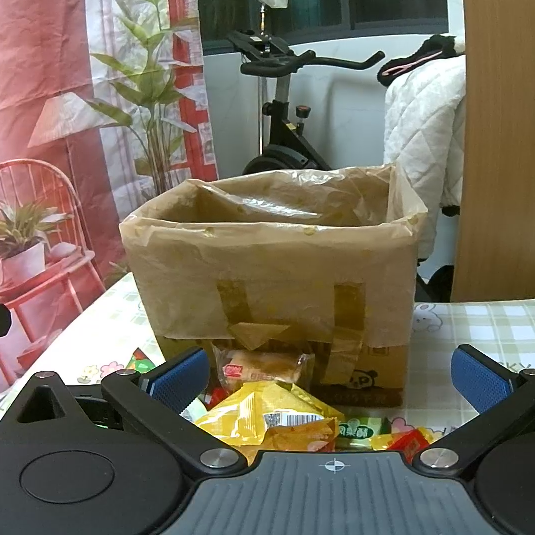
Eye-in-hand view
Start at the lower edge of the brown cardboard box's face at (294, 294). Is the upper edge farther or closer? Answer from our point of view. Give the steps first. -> Normal (right, down, forward): (-0.26, 0.51, -0.82)
Result: closer
